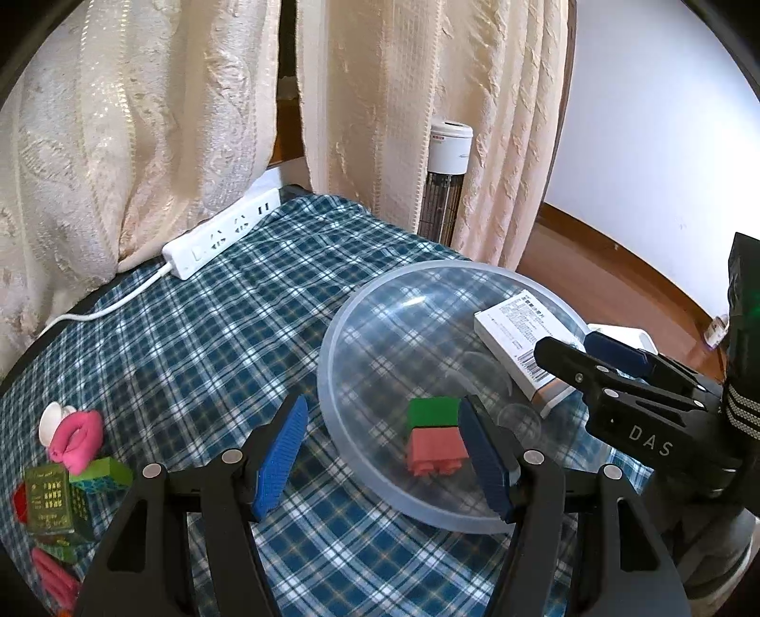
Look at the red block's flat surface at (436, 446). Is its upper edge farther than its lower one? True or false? True.
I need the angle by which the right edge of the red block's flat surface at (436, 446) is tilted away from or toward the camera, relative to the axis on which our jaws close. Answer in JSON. {"direction": "away", "degrees": 1}
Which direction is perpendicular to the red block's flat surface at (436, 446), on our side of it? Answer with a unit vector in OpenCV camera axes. x=0.03, y=-0.67, z=-0.74
